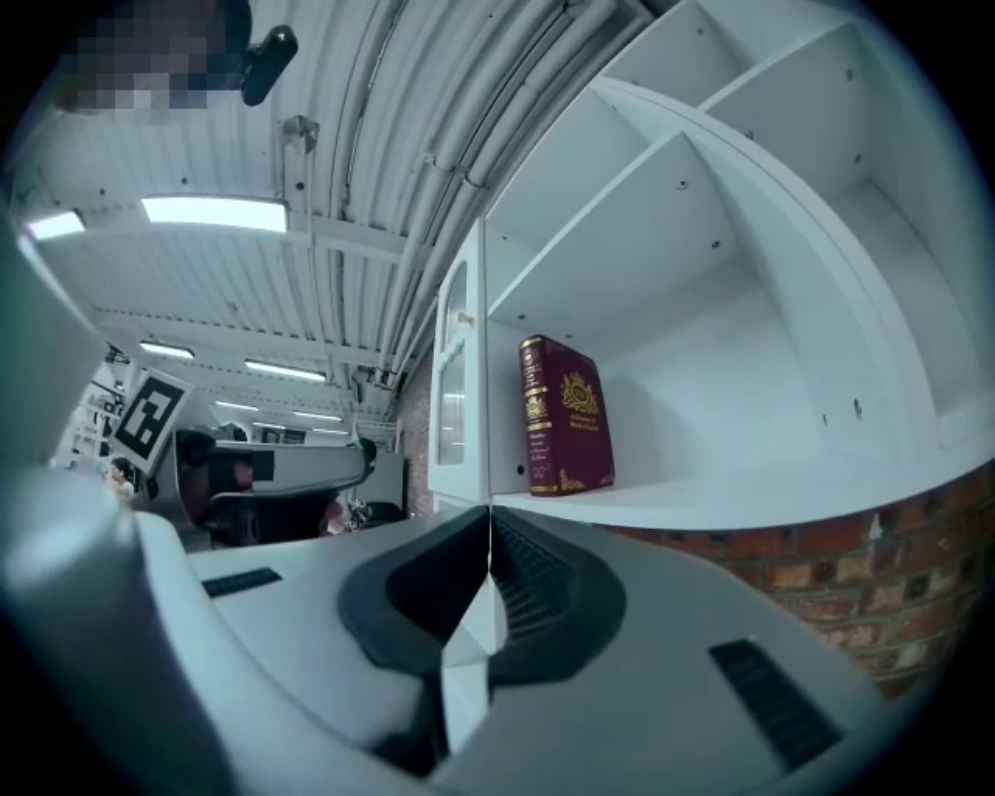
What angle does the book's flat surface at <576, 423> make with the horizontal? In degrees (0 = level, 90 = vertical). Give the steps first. Normal (right, down, forward): [0.58, -0.29, -0.76]
Up: [0.02, 0.95, -0.32]
Result: 89°
